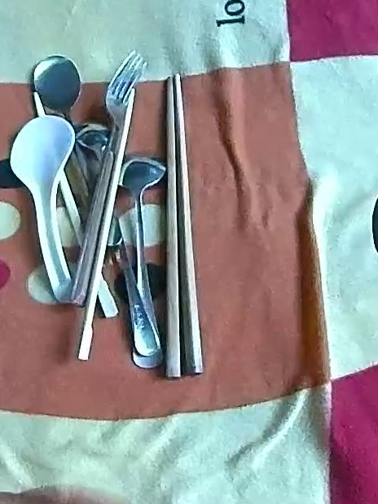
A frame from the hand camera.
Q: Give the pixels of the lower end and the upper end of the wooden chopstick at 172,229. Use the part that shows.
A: 173,377 and 170,79
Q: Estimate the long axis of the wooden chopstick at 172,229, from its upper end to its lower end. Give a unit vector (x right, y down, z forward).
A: x=0.03, y=0.91, z=-0.42
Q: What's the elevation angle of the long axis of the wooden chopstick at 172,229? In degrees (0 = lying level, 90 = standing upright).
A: 1 degree
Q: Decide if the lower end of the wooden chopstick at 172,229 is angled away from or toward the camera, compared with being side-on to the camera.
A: Toward the camera
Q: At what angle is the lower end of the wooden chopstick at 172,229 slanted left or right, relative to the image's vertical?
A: 1 degree right
